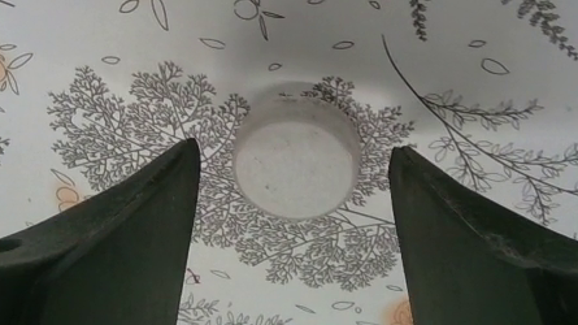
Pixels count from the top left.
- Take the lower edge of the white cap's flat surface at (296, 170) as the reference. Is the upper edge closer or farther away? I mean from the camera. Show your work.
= Normal (right, down, forward): x=-0.04, y=0.56, z=-0.83
Result: Closer
